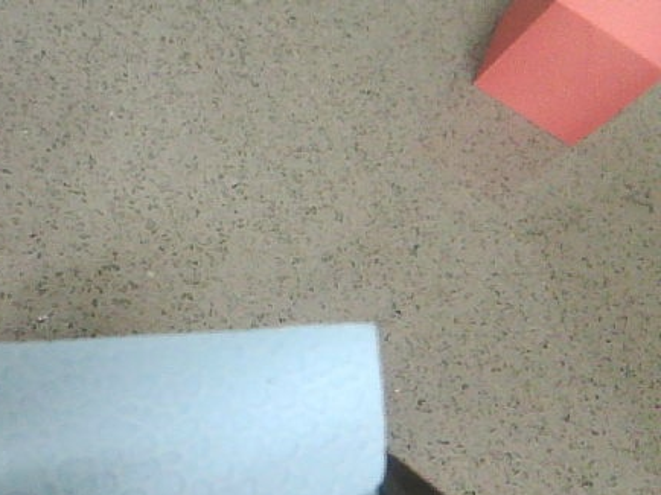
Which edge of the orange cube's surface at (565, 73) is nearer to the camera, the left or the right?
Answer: right
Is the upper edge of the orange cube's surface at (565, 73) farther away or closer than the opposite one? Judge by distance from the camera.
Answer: closer
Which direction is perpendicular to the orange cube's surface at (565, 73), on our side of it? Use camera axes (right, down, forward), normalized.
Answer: (-0.34, 0.73, -0.60)
